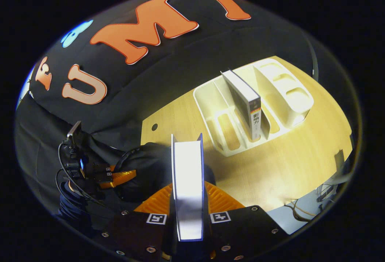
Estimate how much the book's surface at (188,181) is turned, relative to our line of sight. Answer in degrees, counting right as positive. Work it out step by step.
Normal (right, down, forward): [0.03, -0.34, -0.94]
Result: 0
